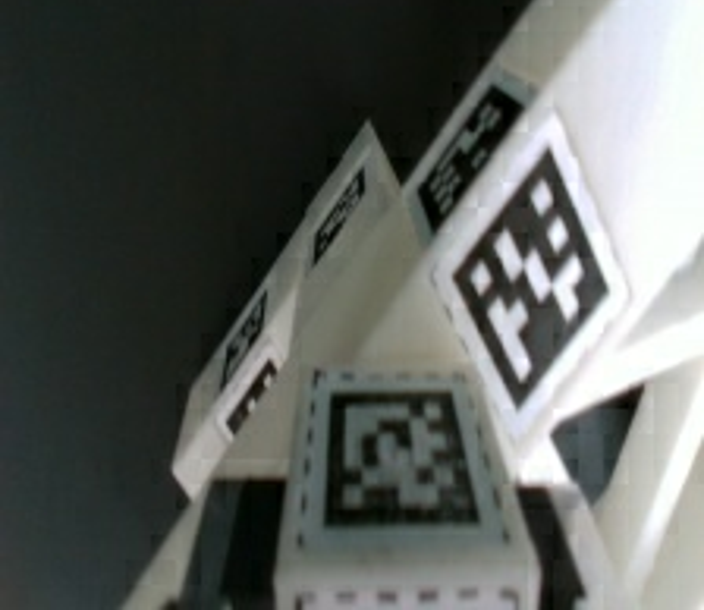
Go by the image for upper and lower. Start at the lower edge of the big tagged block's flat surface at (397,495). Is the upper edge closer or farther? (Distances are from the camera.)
Farther

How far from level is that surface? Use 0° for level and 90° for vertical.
90 deg

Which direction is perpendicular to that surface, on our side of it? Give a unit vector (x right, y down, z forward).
(-0.01, -0.93, -0.37)

